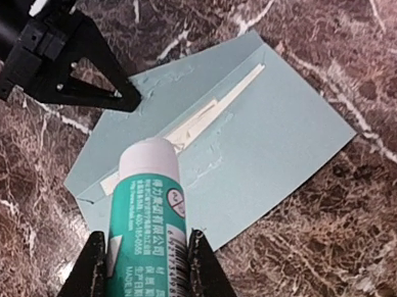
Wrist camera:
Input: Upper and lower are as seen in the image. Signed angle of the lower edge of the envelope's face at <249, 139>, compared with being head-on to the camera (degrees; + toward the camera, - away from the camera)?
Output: 15
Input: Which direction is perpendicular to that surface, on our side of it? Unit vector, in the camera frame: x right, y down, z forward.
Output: [-0.27, -0.23, -0.94]
